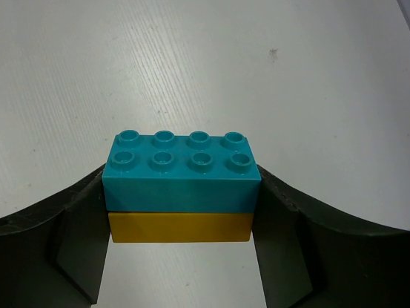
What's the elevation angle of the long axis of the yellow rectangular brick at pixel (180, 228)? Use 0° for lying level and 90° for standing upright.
13 deg
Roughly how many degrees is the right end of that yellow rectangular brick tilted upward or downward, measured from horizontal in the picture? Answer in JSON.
{"direction": "none", "degrees": 0}
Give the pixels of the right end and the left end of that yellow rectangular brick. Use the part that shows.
(254, 228) and (107, 228)
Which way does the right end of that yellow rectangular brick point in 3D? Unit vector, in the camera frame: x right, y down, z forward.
[0.99, 0.00, 0.10]
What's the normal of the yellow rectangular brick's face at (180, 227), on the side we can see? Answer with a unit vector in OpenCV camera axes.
[0.08, 0.60, -0.80]
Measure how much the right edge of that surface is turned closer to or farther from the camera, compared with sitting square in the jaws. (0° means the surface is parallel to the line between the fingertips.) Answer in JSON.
{"direction": "farther", "degrees": 2}
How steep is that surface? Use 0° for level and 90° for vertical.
43 deg
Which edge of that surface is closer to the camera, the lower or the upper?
the upper edge
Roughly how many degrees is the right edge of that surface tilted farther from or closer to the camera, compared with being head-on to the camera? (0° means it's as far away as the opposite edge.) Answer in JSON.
{"direction": "farther", "degrees": 1}
